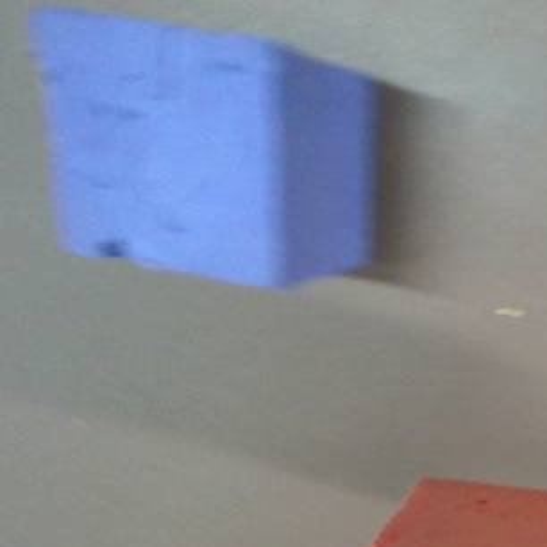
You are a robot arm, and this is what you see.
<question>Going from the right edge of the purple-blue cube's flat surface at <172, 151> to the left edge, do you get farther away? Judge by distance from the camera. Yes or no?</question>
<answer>yes</answer>
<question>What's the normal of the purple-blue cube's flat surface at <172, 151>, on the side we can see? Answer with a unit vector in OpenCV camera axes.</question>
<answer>(-0.49, 0.14, -0.86)</answer>
